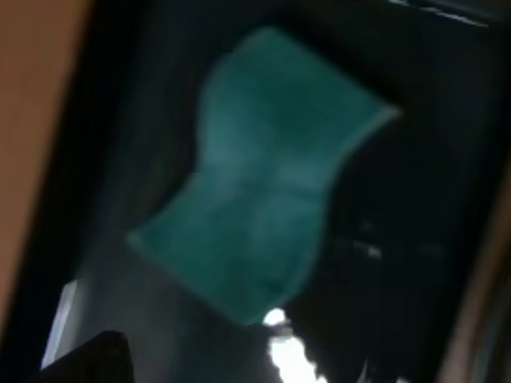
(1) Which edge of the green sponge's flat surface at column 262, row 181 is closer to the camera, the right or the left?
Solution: Right
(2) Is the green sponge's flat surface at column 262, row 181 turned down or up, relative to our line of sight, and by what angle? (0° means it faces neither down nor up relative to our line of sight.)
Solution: Down by 4°
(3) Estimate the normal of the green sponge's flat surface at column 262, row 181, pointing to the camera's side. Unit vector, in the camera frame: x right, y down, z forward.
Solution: [-0.23, 0.09, -0.97]
